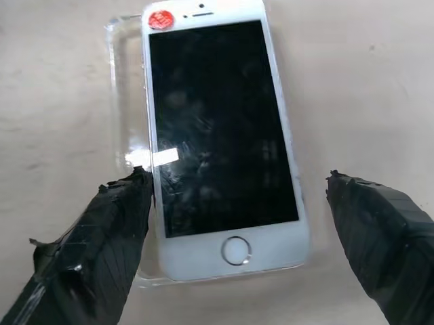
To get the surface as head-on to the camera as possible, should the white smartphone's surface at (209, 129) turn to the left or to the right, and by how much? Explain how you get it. Normal (right, down, forward): [0.02, -0.23, -0.97]
Result: 0 degrees
